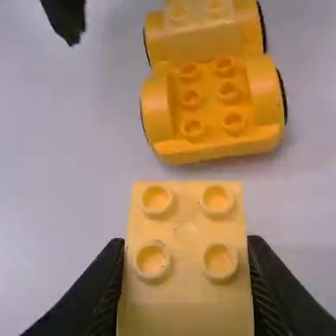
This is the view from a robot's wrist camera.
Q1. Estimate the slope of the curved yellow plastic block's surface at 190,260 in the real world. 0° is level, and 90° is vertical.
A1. 11°.

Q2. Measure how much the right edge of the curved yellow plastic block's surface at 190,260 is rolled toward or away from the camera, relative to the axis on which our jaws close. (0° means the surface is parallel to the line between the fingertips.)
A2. 0°.

